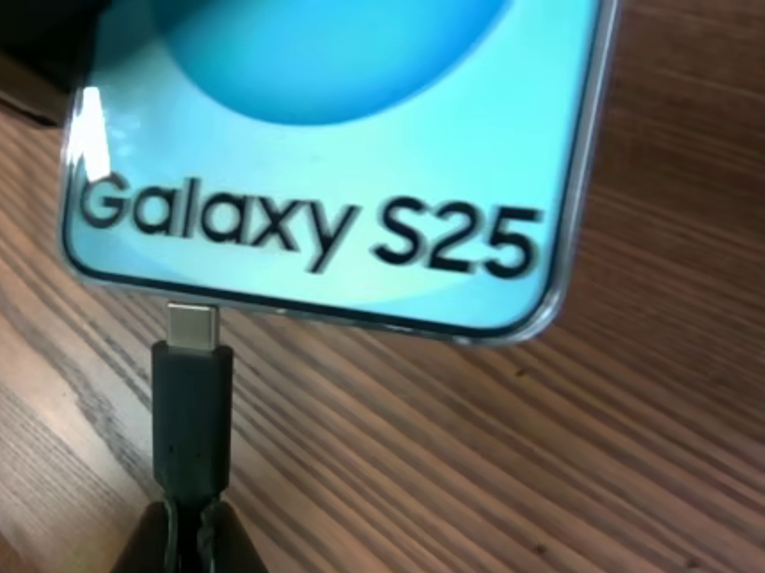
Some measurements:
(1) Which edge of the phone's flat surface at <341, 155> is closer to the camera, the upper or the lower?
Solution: Lower.
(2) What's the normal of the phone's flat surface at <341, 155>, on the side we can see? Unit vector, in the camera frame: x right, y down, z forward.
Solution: x=-0.01, y=-0.08, z=-1.00
